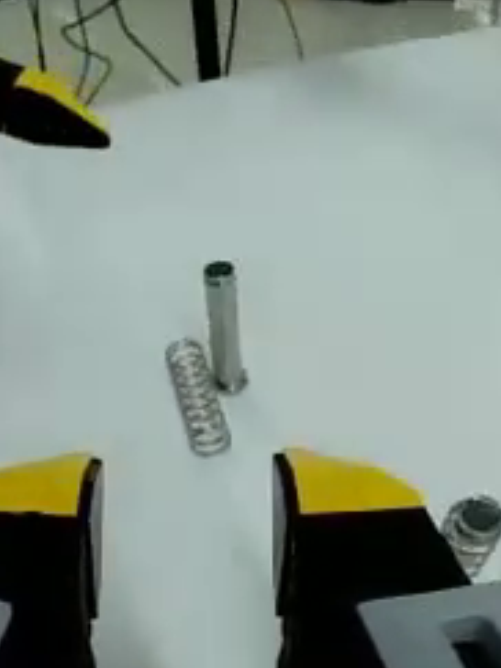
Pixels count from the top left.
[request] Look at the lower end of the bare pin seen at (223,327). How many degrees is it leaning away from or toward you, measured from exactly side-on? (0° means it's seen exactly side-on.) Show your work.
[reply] Ends: lower (228,392); upper (217,262)
Axis, upper to lower (right, down, forward): x=0.03, y=0.73, z=0.69
Result: Away by 43°
